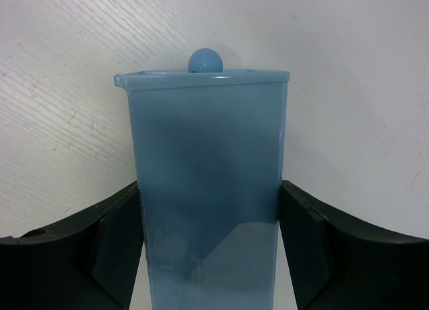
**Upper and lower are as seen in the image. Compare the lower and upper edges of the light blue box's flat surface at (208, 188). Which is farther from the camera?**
the lower edge

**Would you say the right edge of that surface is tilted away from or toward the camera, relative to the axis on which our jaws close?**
away from the camera

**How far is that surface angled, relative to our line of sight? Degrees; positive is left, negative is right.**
-9

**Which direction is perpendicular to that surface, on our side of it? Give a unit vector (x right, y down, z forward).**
[0.16, 0.29, -0.94]

